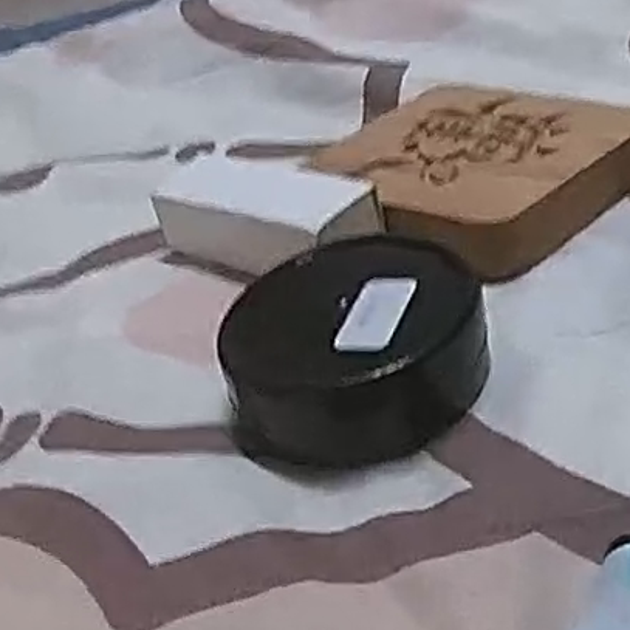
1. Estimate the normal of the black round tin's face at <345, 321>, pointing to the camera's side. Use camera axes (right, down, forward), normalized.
(-0.22, -0.80, -0.56)
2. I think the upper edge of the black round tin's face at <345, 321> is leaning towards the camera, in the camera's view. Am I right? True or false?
False.
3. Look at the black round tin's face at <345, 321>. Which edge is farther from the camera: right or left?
Left.
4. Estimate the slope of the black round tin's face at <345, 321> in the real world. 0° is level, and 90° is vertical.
3°.
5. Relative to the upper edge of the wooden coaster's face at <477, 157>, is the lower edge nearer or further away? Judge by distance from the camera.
Nearer.
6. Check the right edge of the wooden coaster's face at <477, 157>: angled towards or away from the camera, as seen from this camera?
Towards.
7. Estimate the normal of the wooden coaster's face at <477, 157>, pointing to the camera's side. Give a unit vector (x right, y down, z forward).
(-0.29, -0.81, -0.50)
